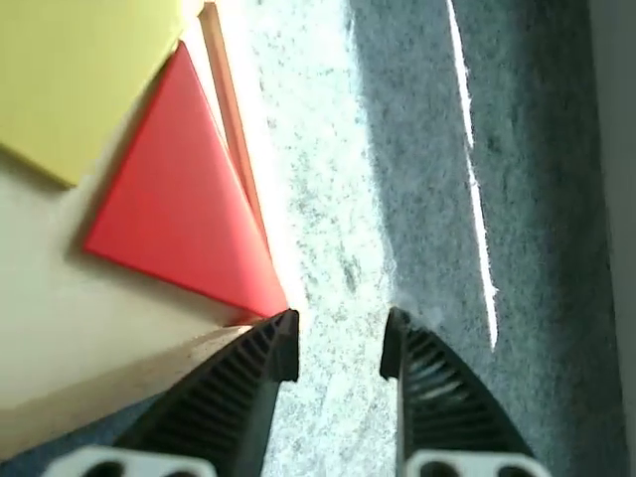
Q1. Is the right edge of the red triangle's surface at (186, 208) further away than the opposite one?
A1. Yes.

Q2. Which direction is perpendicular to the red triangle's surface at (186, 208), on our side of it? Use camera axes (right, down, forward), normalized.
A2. (0.60, 0.02, -0.80)

